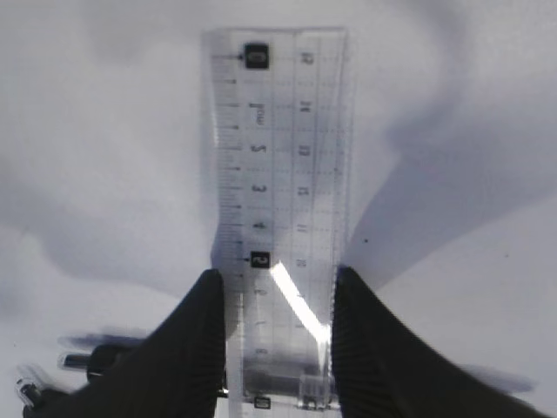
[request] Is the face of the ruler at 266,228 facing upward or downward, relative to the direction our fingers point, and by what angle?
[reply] Down by 2°.
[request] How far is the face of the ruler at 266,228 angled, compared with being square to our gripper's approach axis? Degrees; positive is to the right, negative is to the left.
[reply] -7
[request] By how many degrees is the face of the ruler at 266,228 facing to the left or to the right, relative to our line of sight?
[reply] Left by 8°.
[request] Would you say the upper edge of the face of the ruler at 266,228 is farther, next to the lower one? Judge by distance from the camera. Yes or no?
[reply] No.
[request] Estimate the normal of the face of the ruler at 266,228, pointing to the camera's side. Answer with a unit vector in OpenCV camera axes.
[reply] x=-0.10, y=0.48, z=-0.87
